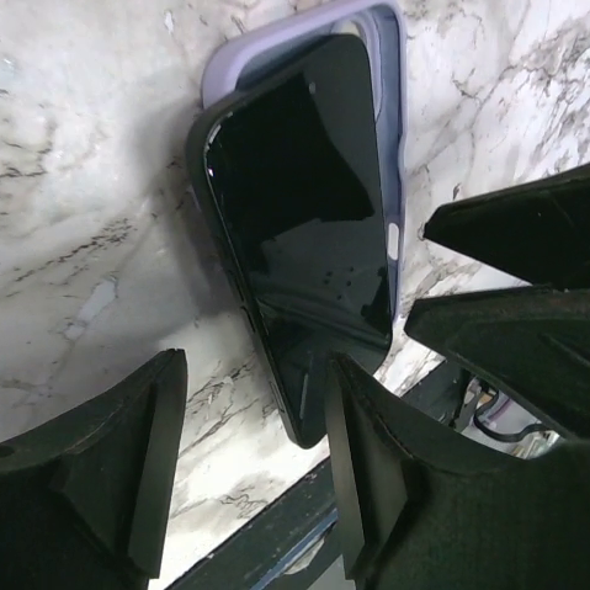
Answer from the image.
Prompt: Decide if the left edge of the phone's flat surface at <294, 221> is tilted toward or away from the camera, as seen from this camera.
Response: toward the camera

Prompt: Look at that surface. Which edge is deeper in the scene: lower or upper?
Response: the lower edge

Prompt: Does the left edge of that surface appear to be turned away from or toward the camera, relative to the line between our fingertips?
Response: toward the camera

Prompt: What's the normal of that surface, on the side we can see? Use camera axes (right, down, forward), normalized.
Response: x=0.74, y=0.34, z=-0.57

